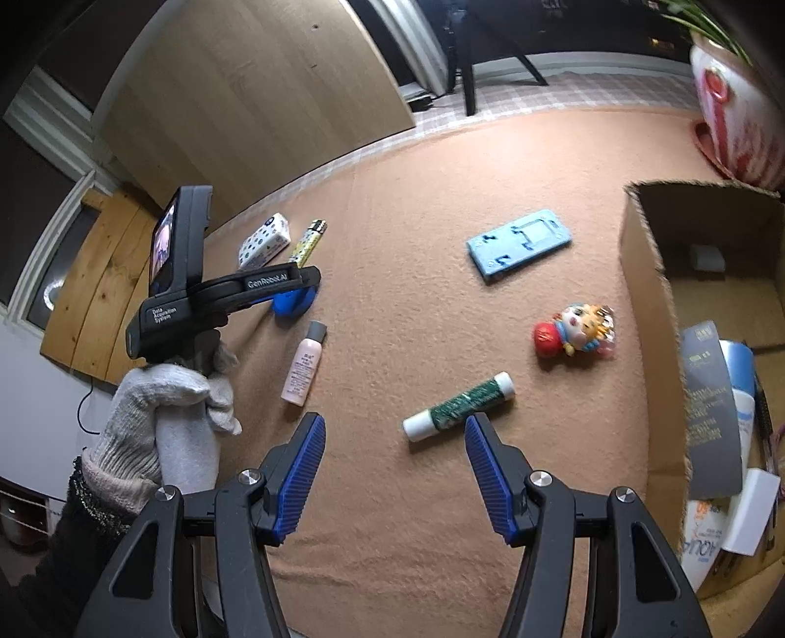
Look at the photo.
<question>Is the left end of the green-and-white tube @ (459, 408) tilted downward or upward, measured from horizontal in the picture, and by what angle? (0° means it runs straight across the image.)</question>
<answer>27° down.</answer>
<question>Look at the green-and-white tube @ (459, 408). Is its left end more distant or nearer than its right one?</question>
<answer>More distant.</answer>
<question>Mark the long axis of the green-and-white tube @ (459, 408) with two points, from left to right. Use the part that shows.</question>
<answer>(406, 434) and (512, 380)</answer>
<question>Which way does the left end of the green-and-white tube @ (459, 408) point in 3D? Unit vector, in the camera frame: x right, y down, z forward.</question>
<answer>x=-0.84, y=0.50, z=0.20</answer>
